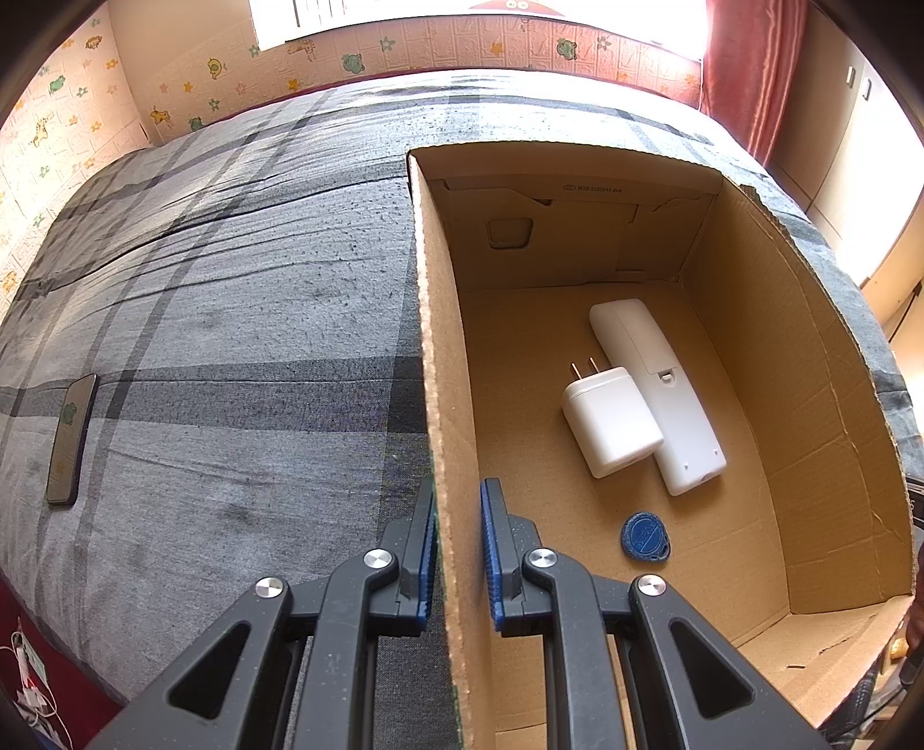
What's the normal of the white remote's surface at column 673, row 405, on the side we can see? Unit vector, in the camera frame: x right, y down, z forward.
x=-0.02, y=-0.48, z=-0.87
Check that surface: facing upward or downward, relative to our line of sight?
Upward
